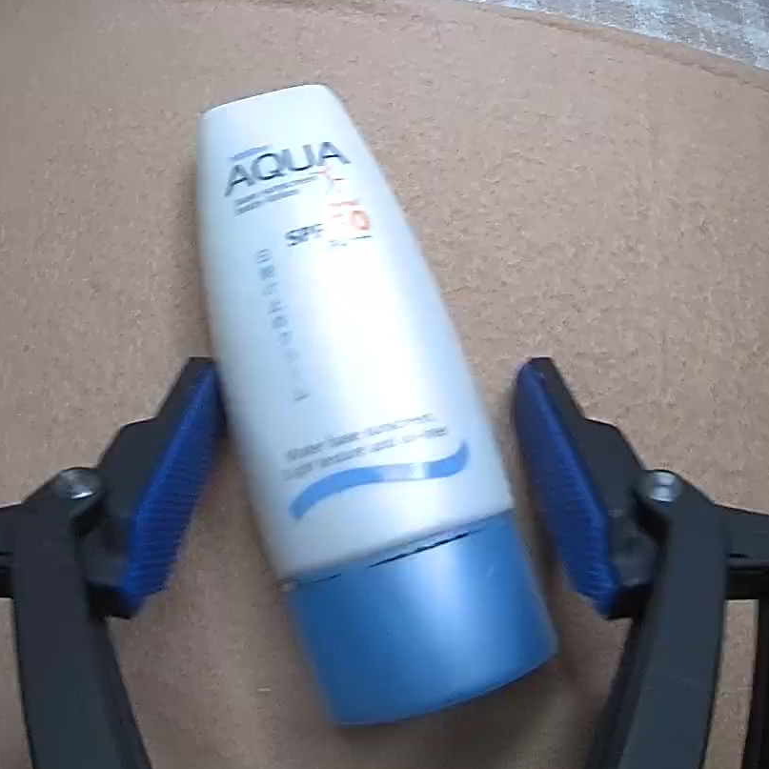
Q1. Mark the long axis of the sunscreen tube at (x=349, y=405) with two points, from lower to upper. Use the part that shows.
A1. (x=438, y=708) and (x=273, y=91)

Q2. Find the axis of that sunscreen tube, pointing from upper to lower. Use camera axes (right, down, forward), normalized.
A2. x=0.27, y=0.92, z=-0.28

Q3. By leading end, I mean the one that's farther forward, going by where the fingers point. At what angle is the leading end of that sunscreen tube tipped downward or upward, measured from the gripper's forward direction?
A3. 41° up

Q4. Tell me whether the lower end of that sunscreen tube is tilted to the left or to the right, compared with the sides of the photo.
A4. right

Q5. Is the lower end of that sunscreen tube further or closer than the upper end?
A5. closer

